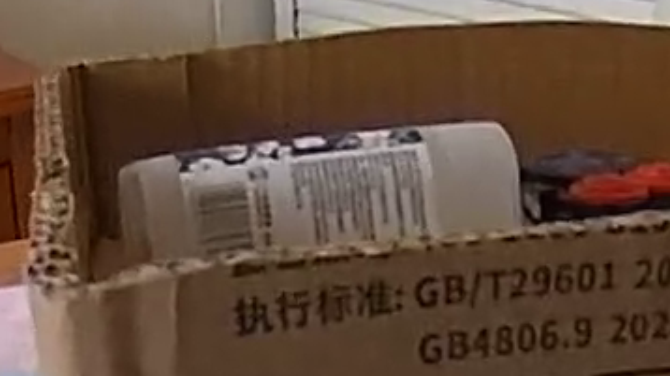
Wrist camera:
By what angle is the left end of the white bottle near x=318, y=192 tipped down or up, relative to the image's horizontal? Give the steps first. Ends: left x=117, y=221; right x=520, y=173
Result: 7° down
